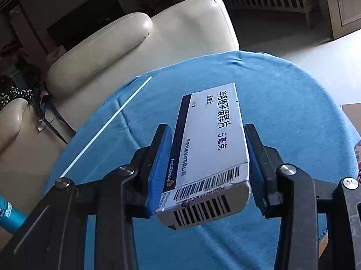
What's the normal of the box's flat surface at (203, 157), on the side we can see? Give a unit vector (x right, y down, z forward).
[-0.36, -0.79, -0.50]
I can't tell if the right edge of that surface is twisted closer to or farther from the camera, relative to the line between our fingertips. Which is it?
Closer.
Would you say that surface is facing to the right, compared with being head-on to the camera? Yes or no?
No.
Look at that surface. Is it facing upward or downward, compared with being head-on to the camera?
Up.
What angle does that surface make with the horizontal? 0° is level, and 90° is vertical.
12 degrees.
